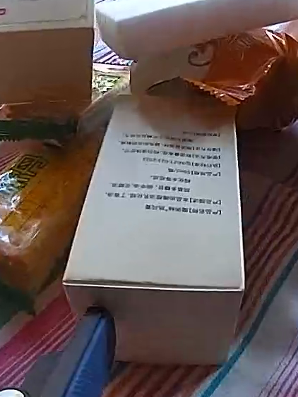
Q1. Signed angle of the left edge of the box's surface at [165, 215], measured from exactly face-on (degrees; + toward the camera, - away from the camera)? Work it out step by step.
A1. Normal (right, down, forward): x=-0.04, y=-0.70, z=-0.71
Result: -1

